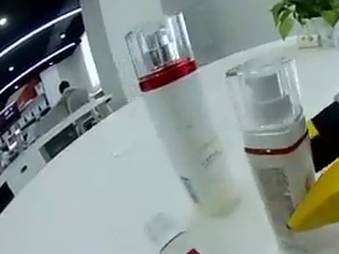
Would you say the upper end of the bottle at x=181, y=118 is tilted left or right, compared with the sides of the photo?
Left
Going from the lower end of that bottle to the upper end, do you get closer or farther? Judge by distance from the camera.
Closer
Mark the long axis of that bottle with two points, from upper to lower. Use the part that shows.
x=151, y=21 and x=222, y=213
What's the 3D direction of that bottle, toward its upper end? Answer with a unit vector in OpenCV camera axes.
[-0.40, -0.90, -0.20]
